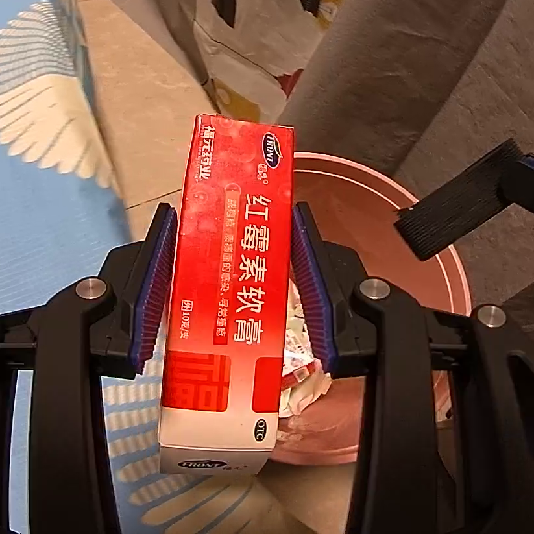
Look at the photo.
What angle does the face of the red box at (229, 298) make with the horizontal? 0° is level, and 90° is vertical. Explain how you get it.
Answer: Normal (right, down, forward): x=0.22, y=-0.19, z=-0.96
Up: x=0.22, y=-0.36, z=-0.91
Result: 10 degrees
